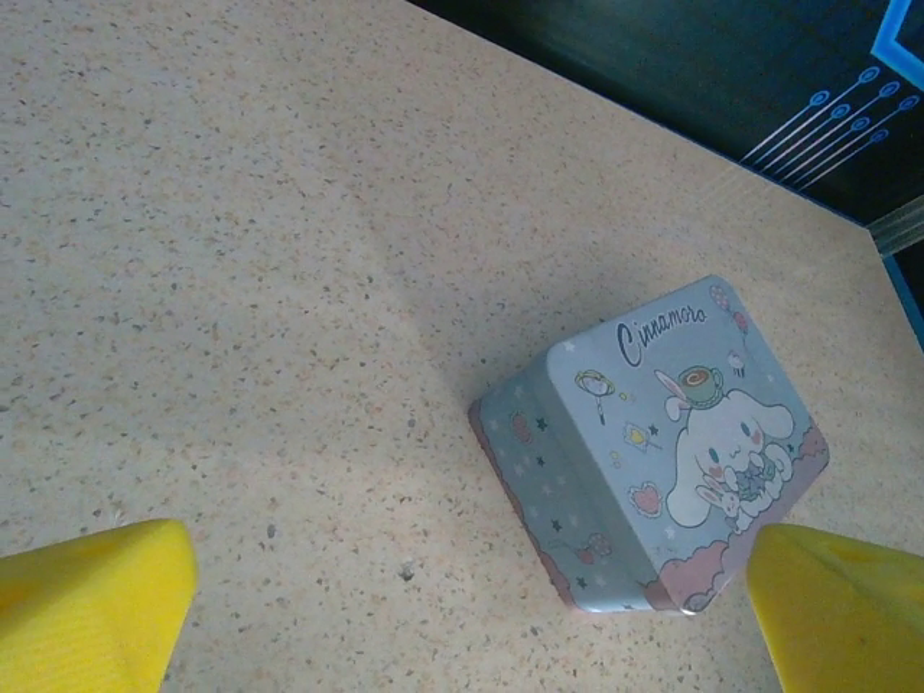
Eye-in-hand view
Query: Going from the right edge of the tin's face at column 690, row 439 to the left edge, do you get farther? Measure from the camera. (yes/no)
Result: no
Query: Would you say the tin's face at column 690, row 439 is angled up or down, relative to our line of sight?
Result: up
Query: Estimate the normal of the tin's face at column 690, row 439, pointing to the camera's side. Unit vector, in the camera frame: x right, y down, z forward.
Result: [0.46, -0.40, -0.79]
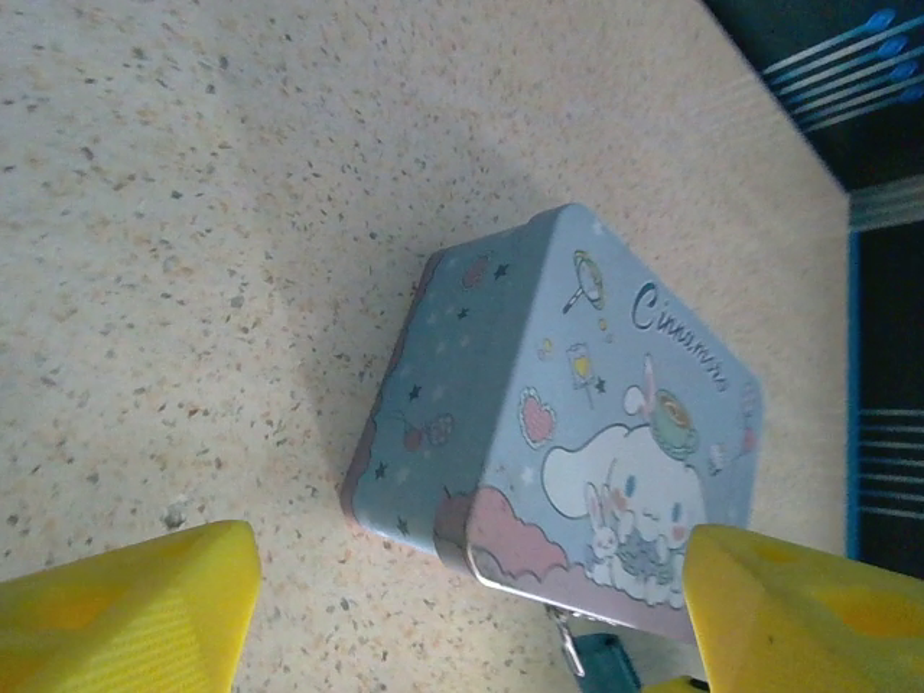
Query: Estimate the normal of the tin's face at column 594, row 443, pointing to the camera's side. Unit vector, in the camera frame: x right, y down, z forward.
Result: [0.64, -0.07, -0.77]
